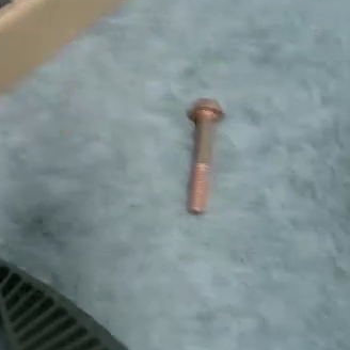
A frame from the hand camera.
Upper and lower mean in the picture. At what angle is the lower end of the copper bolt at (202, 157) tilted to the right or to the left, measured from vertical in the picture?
Left by 5°.

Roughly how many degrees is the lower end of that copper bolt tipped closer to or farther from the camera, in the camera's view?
Closer by 28°.

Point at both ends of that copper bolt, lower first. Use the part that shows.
(197, 214) and (207, 99)

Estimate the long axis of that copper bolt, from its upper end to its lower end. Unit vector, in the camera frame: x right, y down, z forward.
(-0.09, 0.90, -0.43)

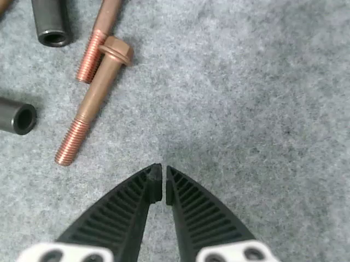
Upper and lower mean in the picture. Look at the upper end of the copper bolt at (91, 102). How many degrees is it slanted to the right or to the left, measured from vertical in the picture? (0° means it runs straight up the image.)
Right by 26°.

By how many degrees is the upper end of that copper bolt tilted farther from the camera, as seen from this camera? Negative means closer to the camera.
-4

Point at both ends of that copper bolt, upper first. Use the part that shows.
(121, 40) and (61, 165)

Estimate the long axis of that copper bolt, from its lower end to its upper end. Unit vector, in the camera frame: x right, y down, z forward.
(0.44, -0.90, -0.03)

